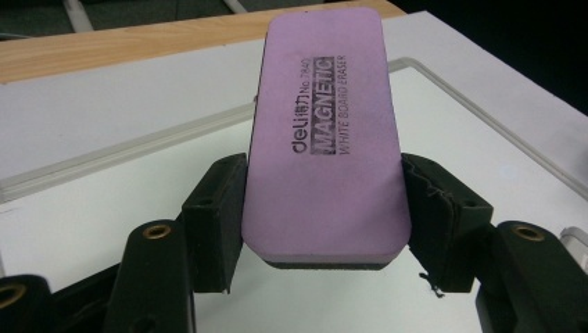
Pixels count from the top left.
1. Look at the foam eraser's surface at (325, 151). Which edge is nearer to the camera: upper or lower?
Lower.
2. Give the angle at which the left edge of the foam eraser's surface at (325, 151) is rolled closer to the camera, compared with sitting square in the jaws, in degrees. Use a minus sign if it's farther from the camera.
-4
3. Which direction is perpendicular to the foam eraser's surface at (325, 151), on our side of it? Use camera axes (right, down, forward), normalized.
(-0.07, -0.44, -0.90)
